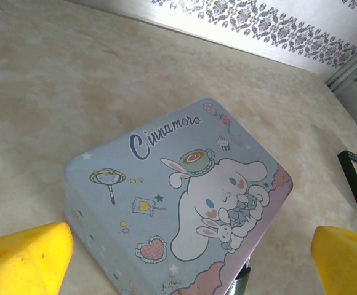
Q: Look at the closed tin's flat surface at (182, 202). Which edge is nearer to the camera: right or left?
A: left
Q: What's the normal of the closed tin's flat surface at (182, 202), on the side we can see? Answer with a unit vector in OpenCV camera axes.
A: x=0.39, y=-0.56, z=-0.73
